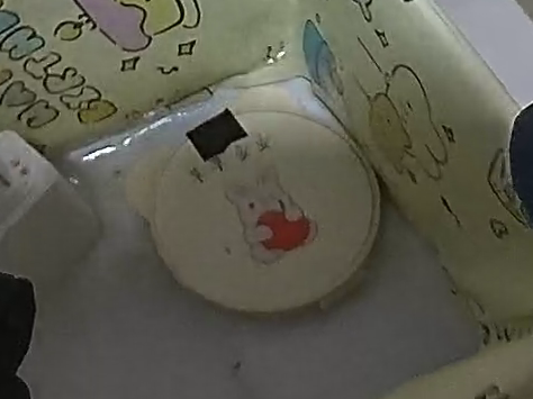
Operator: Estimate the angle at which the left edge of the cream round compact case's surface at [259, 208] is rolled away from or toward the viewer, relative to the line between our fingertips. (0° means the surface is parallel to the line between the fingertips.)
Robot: Away from the viewer by 6°.
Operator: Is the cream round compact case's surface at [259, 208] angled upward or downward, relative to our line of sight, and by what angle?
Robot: Upward by 22°.
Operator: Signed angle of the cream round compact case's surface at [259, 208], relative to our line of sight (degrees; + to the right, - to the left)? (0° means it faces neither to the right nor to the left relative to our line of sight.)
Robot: -5
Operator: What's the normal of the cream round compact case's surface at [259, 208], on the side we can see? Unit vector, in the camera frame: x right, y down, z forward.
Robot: [-0.06, -0.39, -0.92]
